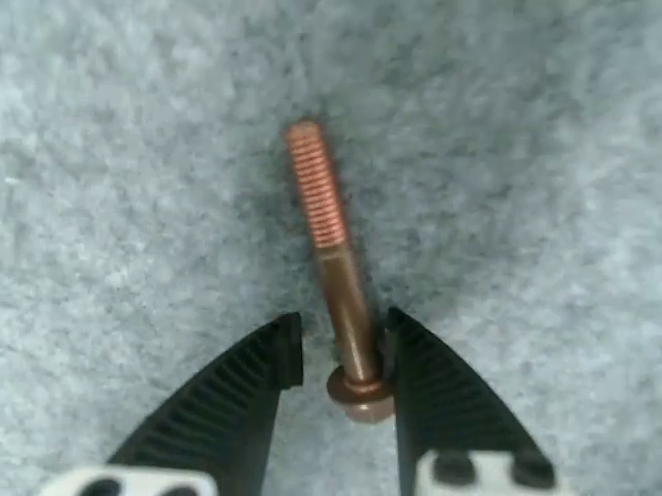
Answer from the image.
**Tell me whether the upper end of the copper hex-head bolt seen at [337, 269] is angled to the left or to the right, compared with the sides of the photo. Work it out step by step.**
Ends: upper [303, 121]; lower [373, 422]
Result: Left.

